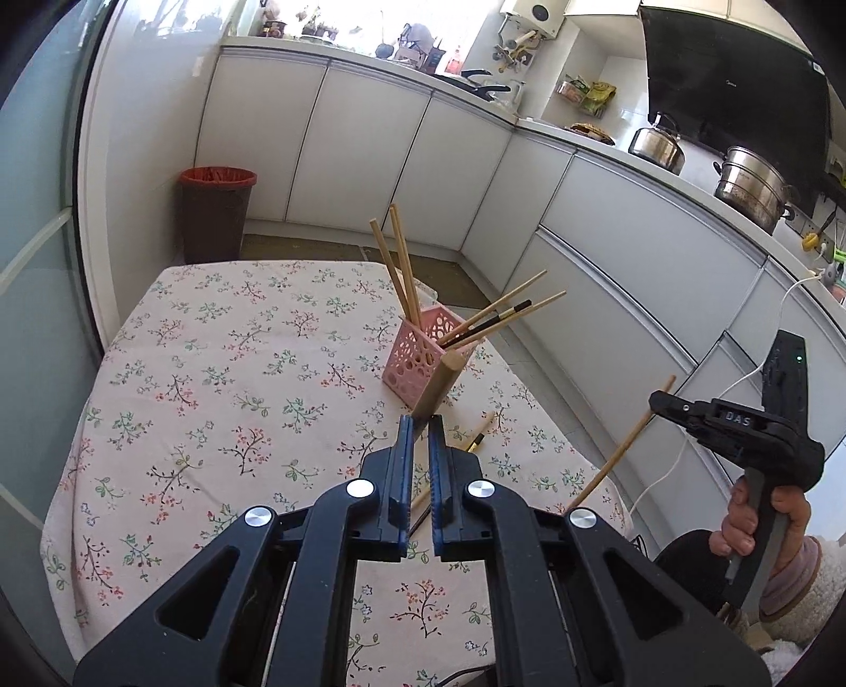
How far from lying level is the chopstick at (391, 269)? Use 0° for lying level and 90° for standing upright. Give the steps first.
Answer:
Ends: upper (372, 219); lower (410, 319)
Axis, lower to upper (right, down, forward): (-0.30, -0.80, -0.51)
Up: (0.34, -0.75, -0.57)
Result: 52°
